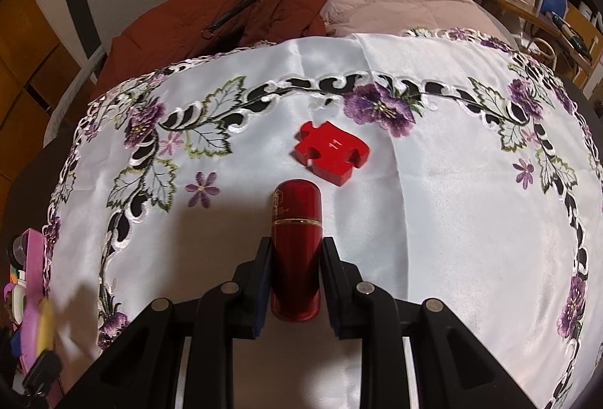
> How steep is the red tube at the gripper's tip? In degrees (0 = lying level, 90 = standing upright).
6°.
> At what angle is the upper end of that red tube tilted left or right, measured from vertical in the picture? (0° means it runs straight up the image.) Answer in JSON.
{"direction": "right", "degrees": 3}
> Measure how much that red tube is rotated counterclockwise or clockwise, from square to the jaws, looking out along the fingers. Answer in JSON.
{"direction": "clockwise", "degrees": 4}
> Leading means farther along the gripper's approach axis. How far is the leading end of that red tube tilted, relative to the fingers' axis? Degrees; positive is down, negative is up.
-56
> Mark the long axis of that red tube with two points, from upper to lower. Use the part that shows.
(300, 179) and (292, 321)
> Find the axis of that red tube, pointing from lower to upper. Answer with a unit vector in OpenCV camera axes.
x=0.05, y=-0.97, z=0.24
